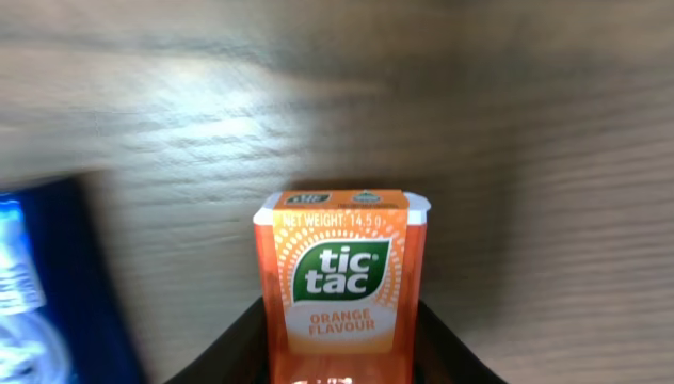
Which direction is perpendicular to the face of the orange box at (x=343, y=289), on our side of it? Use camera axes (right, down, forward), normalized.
x=0.03, y=0.21, z=-0.98

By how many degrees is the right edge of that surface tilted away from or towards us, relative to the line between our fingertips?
5° away

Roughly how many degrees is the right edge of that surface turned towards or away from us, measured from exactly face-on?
3° away

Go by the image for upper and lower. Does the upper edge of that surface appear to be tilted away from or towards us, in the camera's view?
towards

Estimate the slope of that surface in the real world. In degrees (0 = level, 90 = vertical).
3°

